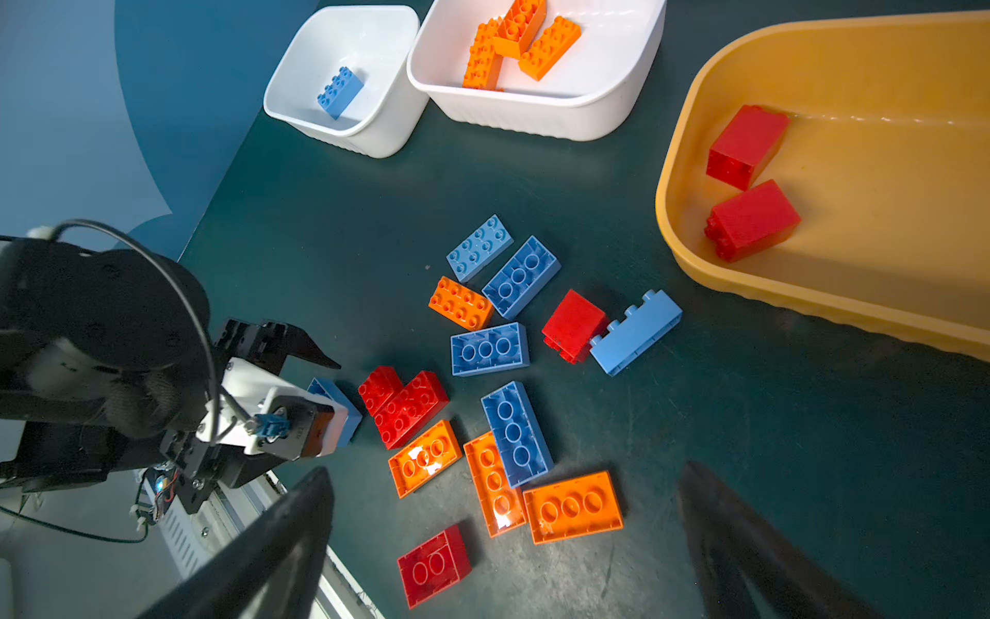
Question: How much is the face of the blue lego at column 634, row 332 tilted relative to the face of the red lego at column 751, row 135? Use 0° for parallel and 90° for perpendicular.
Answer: 5 degrees

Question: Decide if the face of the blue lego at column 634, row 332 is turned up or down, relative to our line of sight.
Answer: Up

